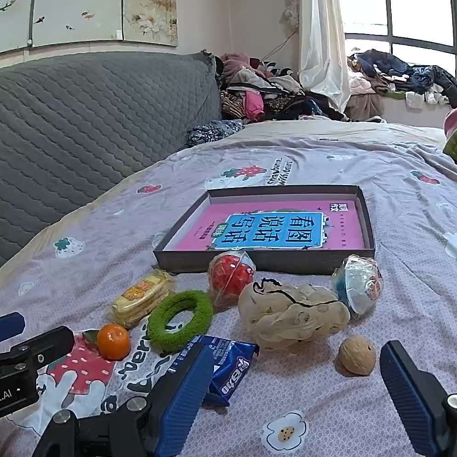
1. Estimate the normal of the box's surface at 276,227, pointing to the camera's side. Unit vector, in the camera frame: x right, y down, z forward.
[-0.20, -0.87, -0.46]
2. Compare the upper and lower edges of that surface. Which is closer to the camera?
lower
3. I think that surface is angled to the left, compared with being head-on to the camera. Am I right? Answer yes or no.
yes
